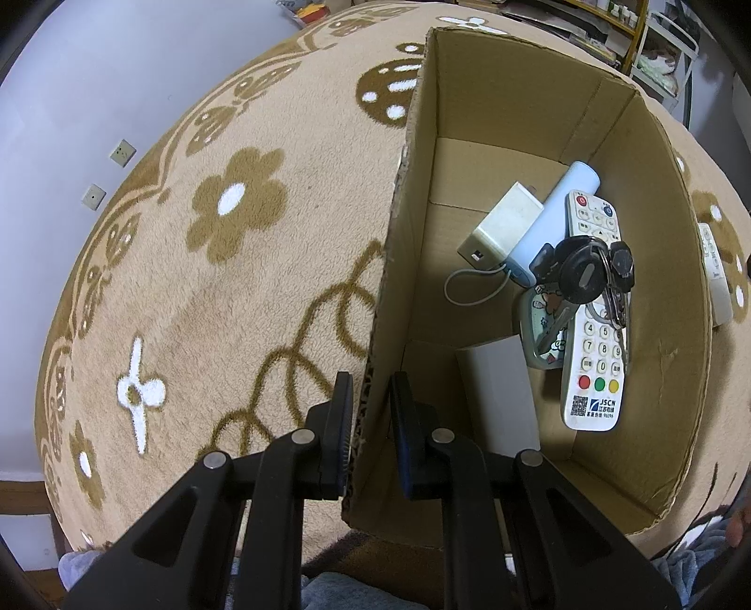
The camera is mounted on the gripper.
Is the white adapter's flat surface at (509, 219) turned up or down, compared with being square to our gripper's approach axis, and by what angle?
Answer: Up by 19°.
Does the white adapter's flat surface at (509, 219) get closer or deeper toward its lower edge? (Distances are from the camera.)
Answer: Closer.
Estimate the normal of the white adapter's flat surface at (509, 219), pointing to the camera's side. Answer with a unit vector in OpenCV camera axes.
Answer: (-0.01, -0.08, -1.00)
